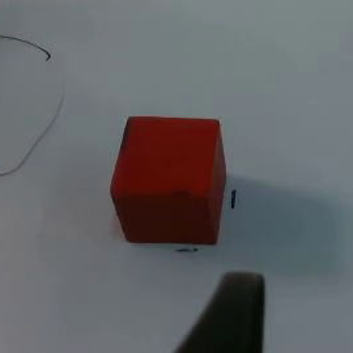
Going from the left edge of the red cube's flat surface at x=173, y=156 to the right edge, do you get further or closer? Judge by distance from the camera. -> closer
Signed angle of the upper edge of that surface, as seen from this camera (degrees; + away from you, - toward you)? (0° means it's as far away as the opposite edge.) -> 37
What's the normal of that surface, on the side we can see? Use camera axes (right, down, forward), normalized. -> [-0.13, -0.58, -0.81]
